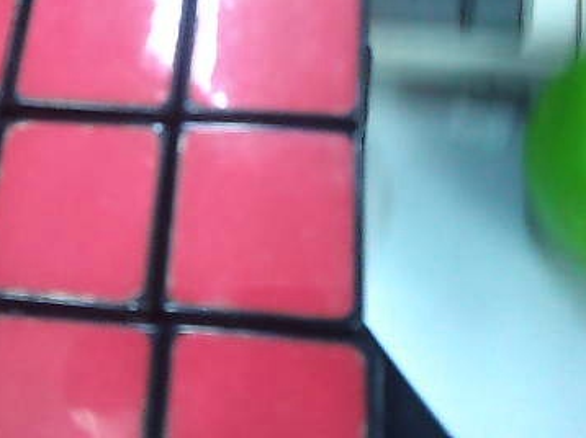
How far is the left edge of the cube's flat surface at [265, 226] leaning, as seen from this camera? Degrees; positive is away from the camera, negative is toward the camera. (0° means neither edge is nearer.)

4

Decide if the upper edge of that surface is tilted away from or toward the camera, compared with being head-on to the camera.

away

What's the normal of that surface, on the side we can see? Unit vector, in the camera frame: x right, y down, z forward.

x=-0.04, y=-0.24, z=-0.97

